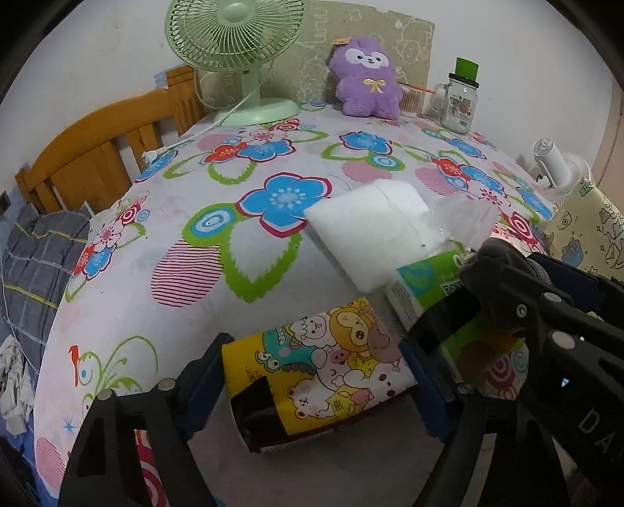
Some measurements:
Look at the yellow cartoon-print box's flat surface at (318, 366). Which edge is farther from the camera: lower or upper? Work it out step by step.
Normal (right, down, forward): [0.02, -0.62, -0.78]
Result: The upper edge
